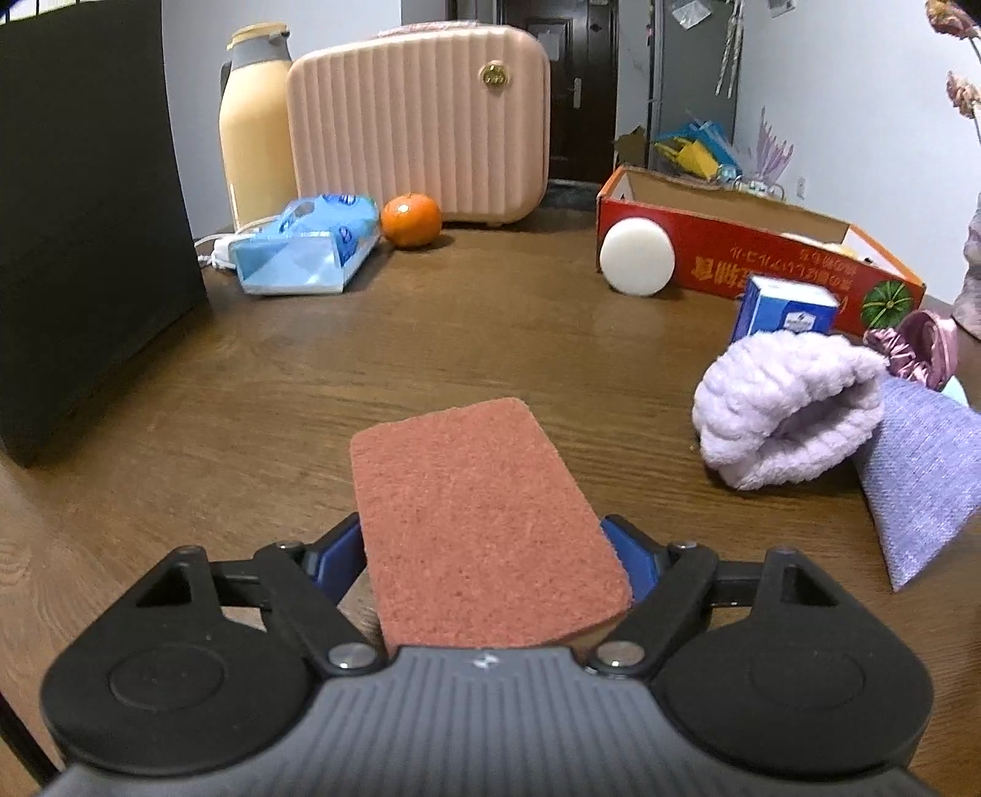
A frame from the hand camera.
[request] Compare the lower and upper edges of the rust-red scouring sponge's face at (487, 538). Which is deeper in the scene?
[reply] upper
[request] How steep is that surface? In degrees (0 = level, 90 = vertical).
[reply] 1°
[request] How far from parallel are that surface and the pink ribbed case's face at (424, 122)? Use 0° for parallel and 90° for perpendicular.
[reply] 90°
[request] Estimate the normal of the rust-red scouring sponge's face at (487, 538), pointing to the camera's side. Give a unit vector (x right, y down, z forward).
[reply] x=-0.01, y=-0.80, z=-0.61
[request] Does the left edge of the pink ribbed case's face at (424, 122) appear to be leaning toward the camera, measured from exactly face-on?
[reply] no
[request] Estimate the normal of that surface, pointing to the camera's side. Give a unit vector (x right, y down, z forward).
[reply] x=-0.19, y=0.60, z=-0.78
